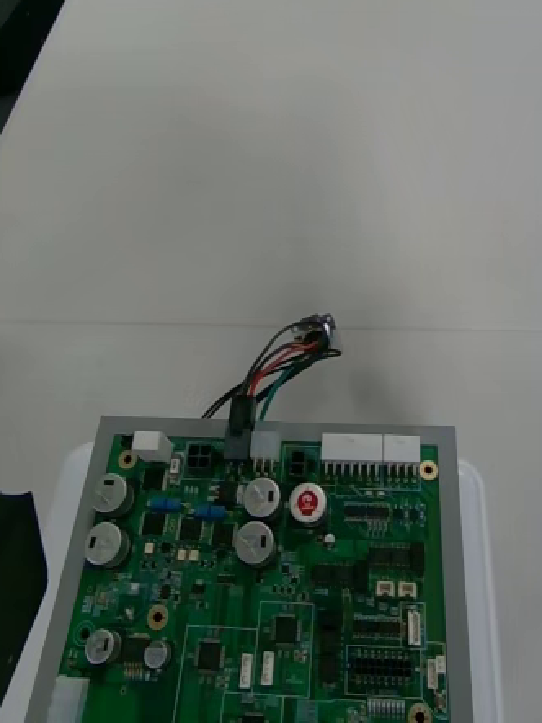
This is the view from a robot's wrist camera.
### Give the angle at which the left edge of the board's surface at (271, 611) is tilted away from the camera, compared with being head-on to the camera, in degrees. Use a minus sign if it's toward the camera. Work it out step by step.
Normal (right, down, forward): [-0.16, -0.36, -0.92]
Result: 9

